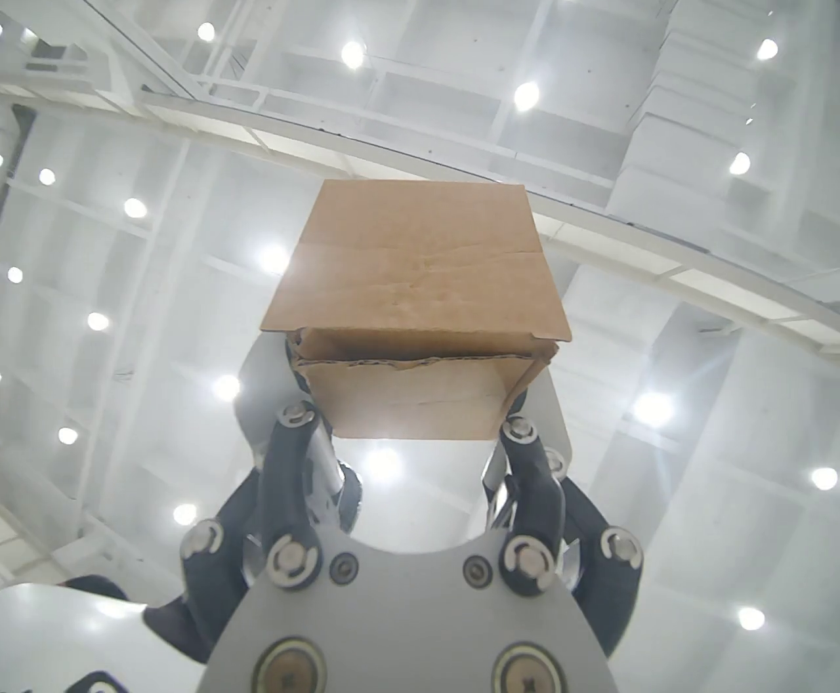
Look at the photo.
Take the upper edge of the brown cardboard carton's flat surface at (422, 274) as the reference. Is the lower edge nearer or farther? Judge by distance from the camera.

Nearer.

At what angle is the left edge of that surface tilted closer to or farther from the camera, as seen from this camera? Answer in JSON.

{"direction": "farther", "degrees": 1}

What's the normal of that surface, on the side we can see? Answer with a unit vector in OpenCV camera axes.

x=-0.02, y=-0.48, z=-0.88

